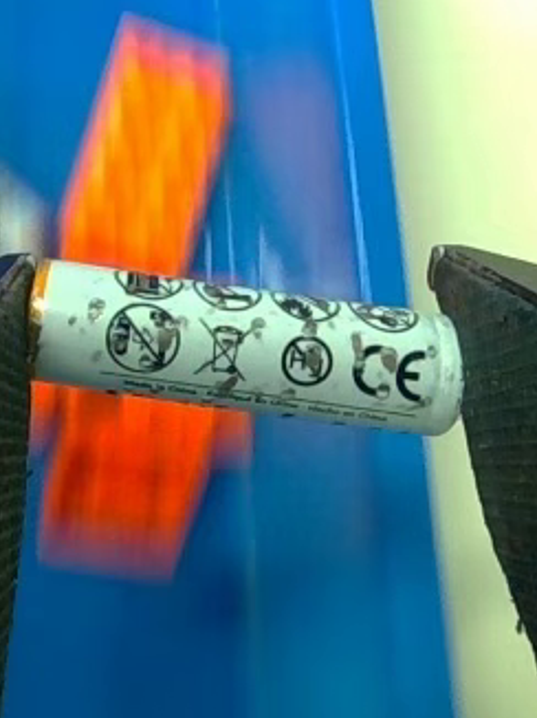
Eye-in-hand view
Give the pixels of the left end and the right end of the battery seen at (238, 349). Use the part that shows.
(28, 318) and (464, 382)
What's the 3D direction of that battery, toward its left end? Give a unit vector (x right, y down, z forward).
(-0.98, -0.13, -0.12)
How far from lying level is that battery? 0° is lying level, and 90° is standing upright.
13 deg.
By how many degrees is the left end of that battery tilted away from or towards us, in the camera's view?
Towards by 5 deg.
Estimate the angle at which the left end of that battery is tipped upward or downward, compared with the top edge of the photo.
Up by 8 deg.
